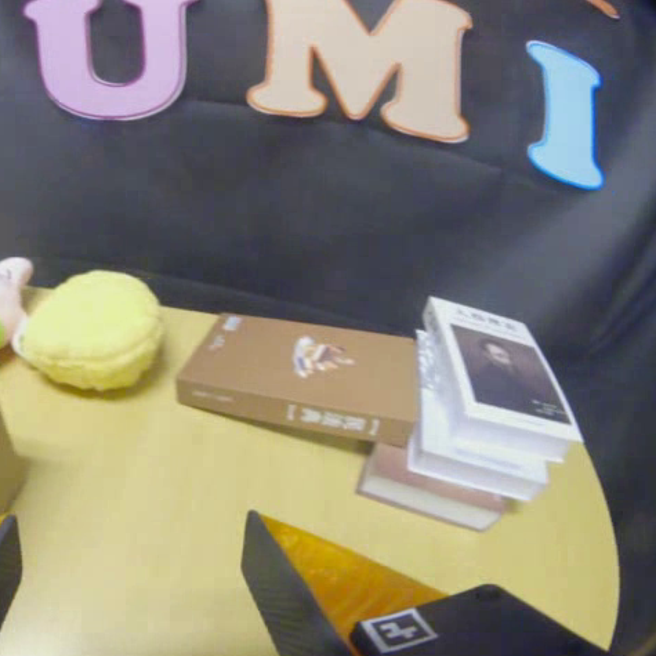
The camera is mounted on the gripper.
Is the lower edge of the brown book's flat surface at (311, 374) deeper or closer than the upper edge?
closer
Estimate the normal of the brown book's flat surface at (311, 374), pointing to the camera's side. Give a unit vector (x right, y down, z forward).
[0.09, -0.85, -0.51]
